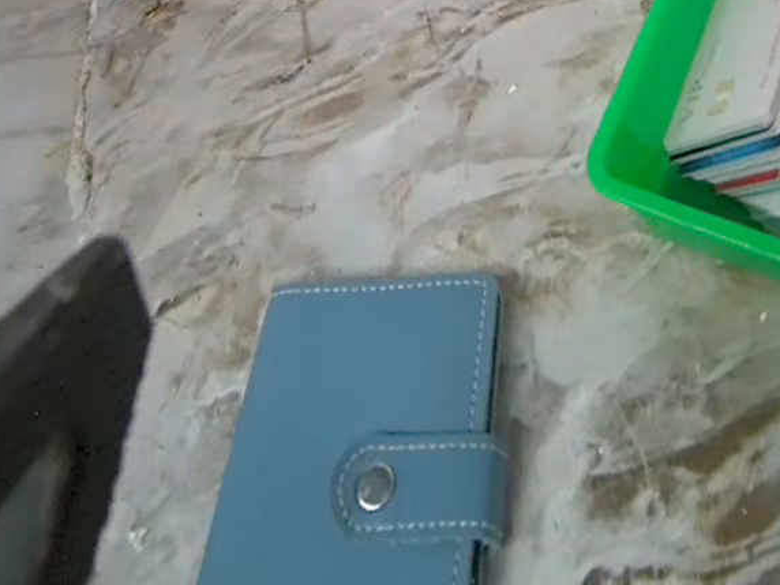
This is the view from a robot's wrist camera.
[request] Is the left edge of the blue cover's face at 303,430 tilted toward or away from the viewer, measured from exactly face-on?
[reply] Away
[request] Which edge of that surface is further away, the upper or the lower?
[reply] Upper
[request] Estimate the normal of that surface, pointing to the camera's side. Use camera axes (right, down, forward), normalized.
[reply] (-0.37, -0.49, -0.79)
